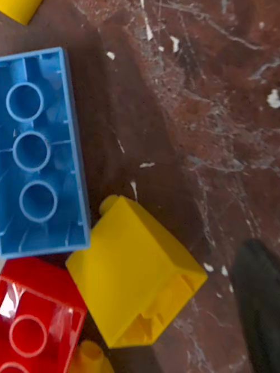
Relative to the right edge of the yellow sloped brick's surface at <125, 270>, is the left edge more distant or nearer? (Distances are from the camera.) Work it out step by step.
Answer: Normal (right, down, forward): (-0.33, -0.17, -0.93)
Result: more distant
